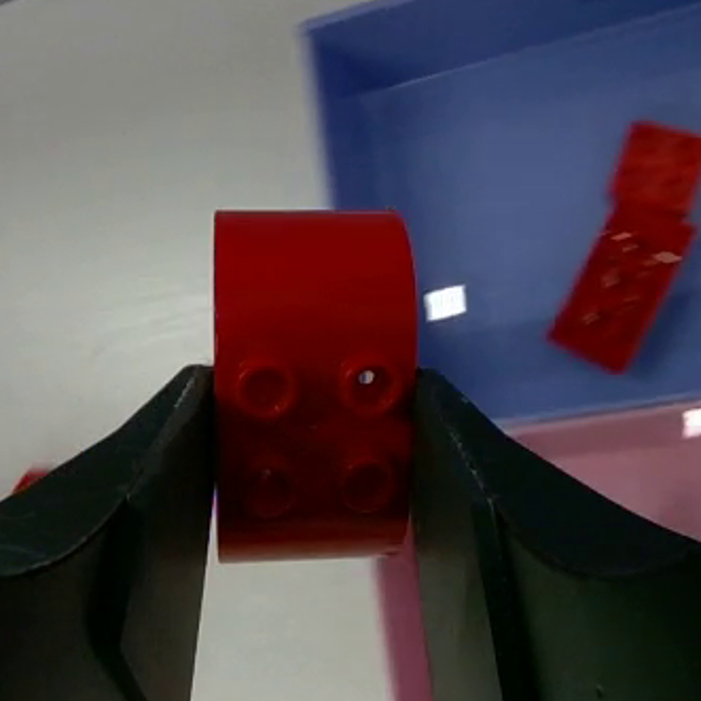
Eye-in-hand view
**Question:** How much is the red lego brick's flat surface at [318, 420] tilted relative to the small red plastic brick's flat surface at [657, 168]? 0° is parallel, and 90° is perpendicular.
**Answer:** 34°

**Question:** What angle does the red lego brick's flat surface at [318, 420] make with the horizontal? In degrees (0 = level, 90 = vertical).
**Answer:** 30°

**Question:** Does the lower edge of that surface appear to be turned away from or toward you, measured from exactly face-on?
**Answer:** away

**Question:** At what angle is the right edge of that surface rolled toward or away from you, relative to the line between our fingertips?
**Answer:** away by 5°

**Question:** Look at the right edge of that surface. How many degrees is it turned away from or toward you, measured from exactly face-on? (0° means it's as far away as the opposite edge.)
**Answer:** away by 5°

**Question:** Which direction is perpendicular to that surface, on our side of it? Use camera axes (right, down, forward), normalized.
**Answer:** [0.12, 0.21, -0.97]

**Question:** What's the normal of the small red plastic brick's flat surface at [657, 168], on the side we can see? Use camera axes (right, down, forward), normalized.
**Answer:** [-0.39, -0.08, -0.92]

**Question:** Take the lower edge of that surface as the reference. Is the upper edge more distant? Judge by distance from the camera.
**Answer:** yes

